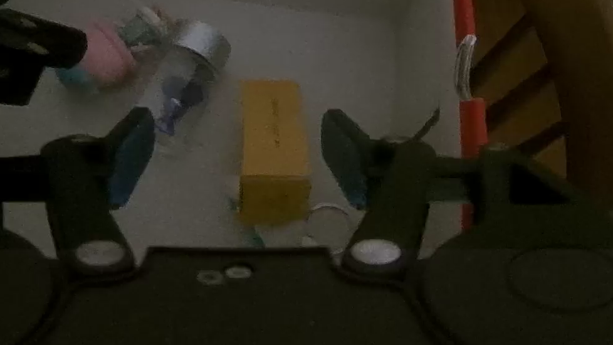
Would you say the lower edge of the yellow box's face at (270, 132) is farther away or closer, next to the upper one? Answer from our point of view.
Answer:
closer
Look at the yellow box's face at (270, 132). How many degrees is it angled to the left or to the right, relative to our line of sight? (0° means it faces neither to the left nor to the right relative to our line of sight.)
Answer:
2° right
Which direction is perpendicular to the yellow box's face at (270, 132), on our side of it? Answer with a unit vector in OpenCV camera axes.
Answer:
x=0.08, y=-0.59, z=-0.81
